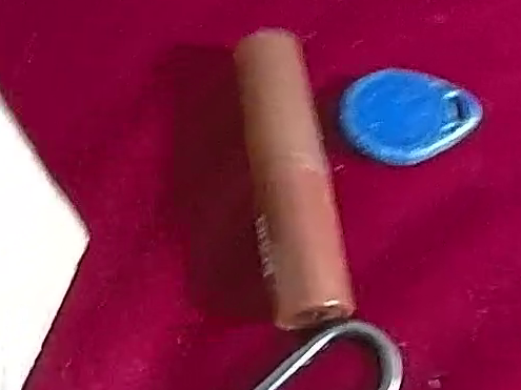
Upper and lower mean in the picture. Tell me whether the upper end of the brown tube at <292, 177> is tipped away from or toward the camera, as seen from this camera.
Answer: Away from the camera
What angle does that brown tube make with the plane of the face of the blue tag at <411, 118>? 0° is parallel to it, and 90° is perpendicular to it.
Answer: 1°
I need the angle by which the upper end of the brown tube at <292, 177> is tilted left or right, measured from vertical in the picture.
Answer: Left by 11°
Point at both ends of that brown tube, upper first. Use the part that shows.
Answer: <263, 30> and <320, 325>
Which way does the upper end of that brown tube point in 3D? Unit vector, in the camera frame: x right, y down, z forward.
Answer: x=-0.15, y=-0.87, z=0.46
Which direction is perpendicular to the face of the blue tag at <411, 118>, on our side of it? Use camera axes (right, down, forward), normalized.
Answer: x=-0.11, y=-0.43, z=-0.90
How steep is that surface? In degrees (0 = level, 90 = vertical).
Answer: 3°
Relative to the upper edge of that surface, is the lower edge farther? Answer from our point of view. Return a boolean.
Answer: False
